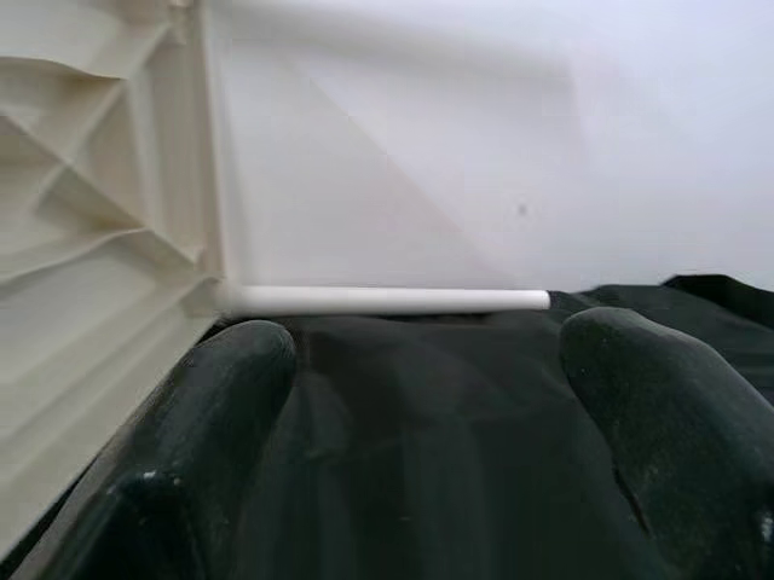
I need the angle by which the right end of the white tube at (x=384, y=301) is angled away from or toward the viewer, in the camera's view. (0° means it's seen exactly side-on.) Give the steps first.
Ends: right (x=549, y=302); left (x=219, y=301)
Axis, left to right (right, down, forward): x=1.00, y=0.00, z=0.01
Result: 0 deg

